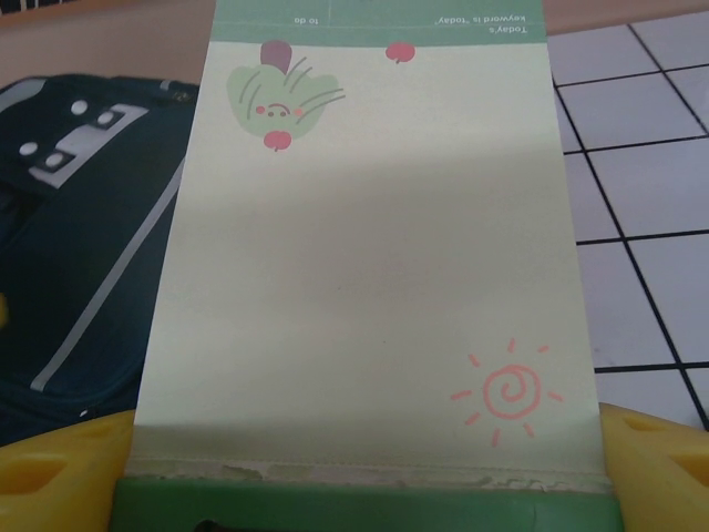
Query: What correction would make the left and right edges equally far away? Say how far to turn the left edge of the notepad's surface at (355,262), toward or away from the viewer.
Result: Turn it toward the viewer by 3°
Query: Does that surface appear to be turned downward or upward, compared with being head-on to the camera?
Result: Upward
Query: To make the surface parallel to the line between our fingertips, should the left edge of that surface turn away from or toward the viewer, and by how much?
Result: Turn it toward the viewer by 2°
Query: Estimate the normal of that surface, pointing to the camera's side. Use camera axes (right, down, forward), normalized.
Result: [-0.05, -0.39, -0.92]
